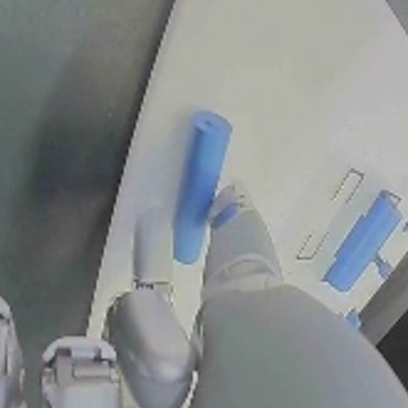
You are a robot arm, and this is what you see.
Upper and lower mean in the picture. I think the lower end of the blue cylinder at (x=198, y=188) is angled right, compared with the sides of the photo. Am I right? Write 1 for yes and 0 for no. 0
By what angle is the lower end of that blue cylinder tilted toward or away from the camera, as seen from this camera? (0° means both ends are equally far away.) away by 32 degrees
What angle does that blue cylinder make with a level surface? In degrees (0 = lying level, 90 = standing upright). 2 degrees
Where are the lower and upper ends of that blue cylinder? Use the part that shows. (x=181, y=262) and (x=215, y=114)
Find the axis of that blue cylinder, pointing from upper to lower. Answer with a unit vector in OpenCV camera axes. (-0.25, 0.81, 0.53)
